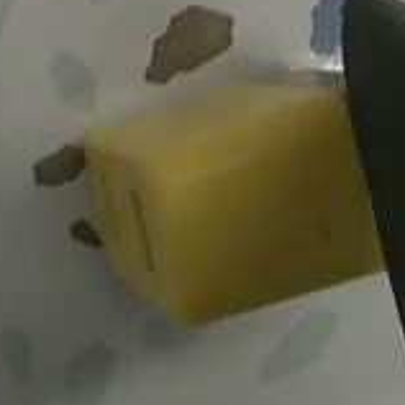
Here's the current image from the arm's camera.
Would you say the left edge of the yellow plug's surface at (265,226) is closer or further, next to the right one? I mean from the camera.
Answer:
Closer
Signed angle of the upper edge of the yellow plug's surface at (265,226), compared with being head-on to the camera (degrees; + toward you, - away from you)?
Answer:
17
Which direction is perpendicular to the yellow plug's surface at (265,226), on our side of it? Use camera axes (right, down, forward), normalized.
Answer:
x=0.23, y=0.26, z=-0.94
